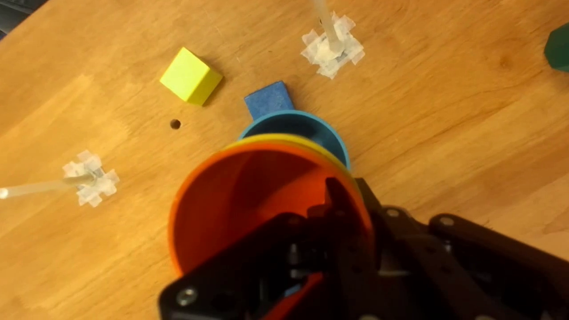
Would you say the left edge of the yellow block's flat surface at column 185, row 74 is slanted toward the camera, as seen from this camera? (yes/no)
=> no
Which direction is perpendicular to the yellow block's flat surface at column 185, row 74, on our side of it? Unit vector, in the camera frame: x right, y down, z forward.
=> [-0.11, 0.12, -0.99]
